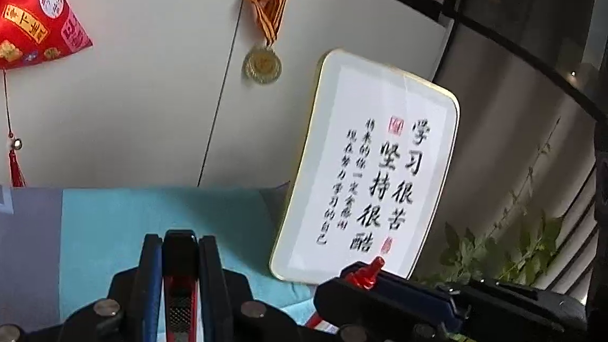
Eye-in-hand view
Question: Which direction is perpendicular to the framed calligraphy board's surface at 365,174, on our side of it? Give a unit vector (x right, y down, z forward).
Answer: (0.31, 0.21, -0.93)

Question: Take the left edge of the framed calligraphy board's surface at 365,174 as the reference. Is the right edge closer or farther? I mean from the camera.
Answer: Farther.

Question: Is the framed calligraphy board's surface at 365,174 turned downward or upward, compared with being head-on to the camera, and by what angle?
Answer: 14 degrees down.

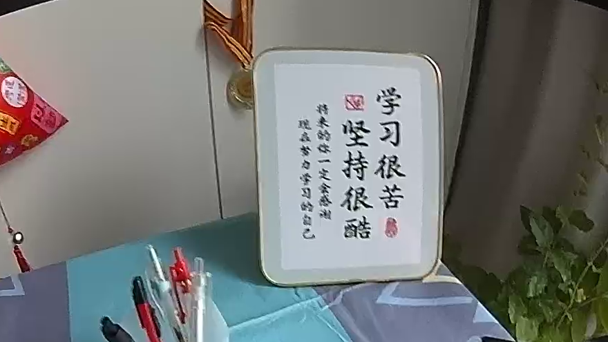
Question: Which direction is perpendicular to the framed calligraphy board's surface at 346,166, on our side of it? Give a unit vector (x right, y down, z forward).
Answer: (0.11, 0.03, -0.99)

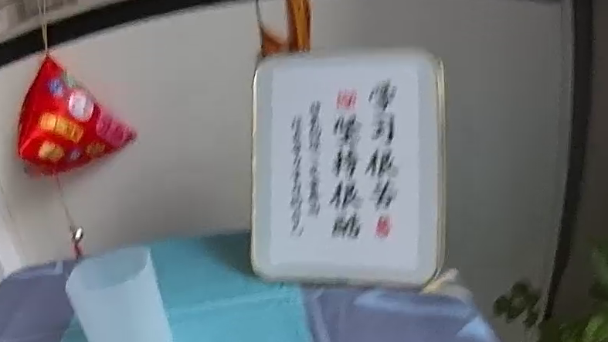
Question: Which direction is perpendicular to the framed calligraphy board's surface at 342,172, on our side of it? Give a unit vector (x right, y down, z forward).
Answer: (-0.26, -0.13, -0.96)

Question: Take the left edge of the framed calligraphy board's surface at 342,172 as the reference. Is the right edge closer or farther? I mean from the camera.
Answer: Closer.

